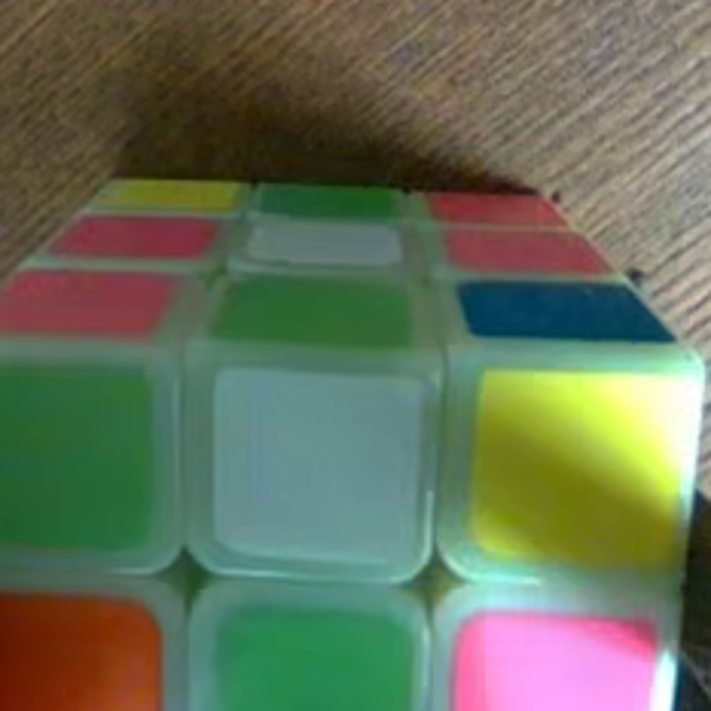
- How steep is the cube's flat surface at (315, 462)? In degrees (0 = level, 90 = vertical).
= 3°
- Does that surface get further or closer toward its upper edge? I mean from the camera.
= closer
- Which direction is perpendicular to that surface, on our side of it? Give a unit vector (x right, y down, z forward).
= x=0.02, y=0.33, z=-0.94
